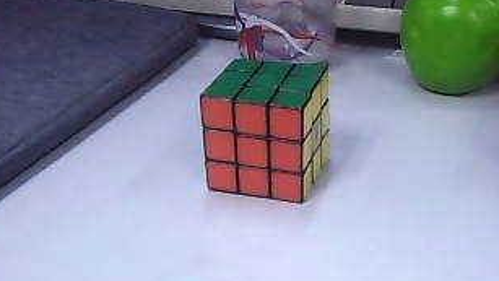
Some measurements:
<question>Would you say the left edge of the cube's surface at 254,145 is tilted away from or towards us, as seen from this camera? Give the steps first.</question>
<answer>Normal (right, down, forward): (-0.33, 0.45, -0.83)
Result: Away.</answer>
